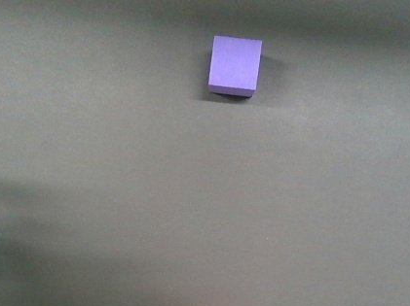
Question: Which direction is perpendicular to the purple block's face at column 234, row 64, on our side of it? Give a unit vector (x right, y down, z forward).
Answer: x=-0.04, y=0.05, z=-1.00

